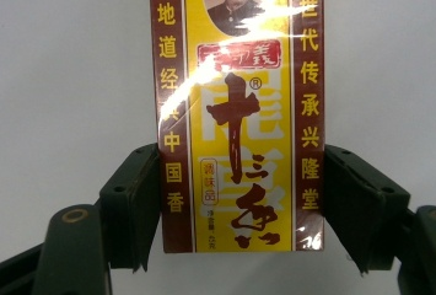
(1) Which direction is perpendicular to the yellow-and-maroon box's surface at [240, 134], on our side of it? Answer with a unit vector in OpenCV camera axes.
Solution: x=-0.03, y=0.10, z=-0.99
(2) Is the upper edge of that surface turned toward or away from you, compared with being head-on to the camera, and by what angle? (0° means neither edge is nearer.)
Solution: 3° toward.
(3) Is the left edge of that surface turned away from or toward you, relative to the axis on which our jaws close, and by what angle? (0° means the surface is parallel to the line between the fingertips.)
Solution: 3° away.
